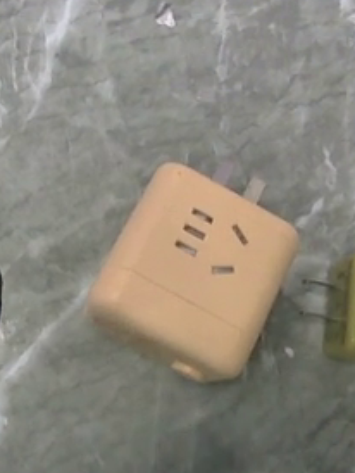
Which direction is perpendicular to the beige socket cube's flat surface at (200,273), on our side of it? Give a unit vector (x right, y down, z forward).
x=0.17, y=-0.24, z=-0.96
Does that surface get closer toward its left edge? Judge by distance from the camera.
Yes.
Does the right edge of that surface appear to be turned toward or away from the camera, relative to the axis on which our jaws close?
Away from the camera.
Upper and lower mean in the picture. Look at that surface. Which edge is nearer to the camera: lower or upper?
The lower edge.
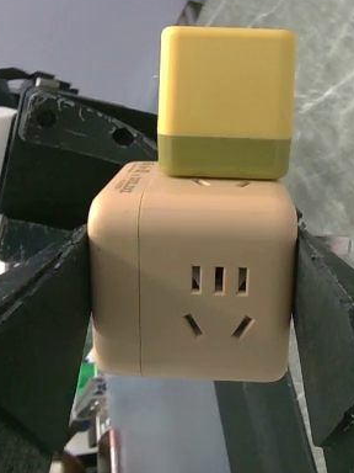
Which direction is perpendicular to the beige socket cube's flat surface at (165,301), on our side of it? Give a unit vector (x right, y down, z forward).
x=-0.13, y=0.33, z=-0.93
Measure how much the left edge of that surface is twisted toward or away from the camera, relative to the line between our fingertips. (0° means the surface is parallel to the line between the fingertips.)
3° away from the camera.
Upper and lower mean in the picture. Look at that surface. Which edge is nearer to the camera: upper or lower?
The upper edge.
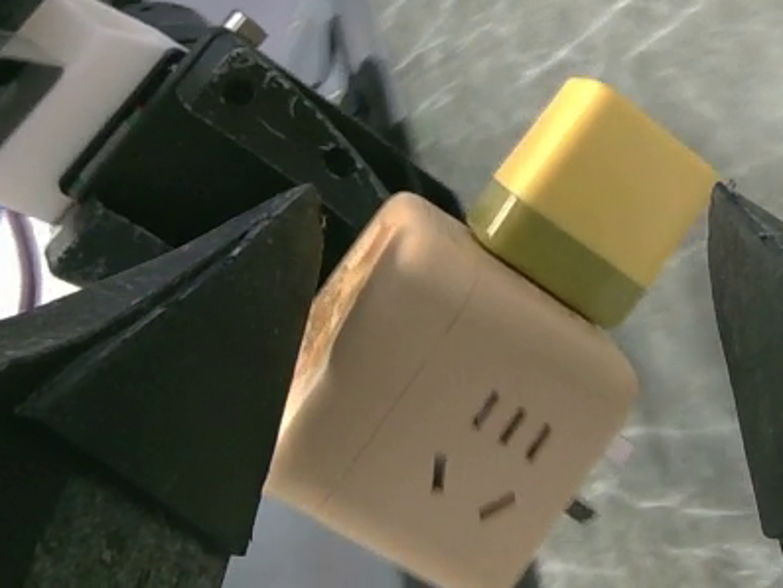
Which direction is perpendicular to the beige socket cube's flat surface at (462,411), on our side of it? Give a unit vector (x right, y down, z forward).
x=0.09, y=0.26, z=-0.96
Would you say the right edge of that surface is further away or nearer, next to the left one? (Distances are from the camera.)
Further away.
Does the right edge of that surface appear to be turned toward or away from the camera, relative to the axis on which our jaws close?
Away from the camera.
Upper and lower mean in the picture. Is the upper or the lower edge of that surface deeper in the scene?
The lower edge.
